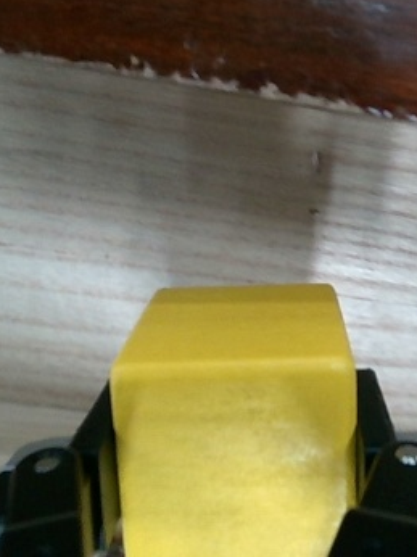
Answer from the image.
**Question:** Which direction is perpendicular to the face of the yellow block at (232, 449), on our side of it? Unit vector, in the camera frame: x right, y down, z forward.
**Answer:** (-0.12, 0.26, -0.96)

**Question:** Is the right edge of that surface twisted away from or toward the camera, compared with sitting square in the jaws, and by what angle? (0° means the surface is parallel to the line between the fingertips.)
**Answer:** Toward by 1 degree.

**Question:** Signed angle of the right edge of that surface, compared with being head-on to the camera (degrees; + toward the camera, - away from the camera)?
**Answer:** 5

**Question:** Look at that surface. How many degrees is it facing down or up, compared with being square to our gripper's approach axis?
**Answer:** Up by 1 degree.

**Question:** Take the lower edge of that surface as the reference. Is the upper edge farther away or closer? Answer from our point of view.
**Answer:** Closer.

